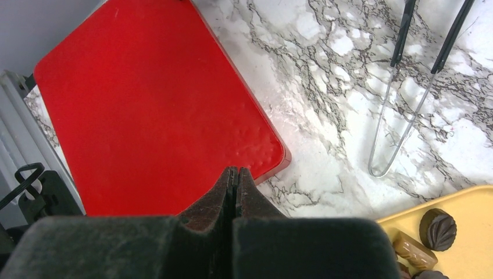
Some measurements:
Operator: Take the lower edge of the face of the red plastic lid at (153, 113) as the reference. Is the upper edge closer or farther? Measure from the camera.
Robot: Farther
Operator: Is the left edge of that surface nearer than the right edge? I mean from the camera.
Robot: Nope
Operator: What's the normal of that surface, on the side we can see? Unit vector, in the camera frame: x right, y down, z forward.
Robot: x=-0.28, y=-0.10, z=-0.95
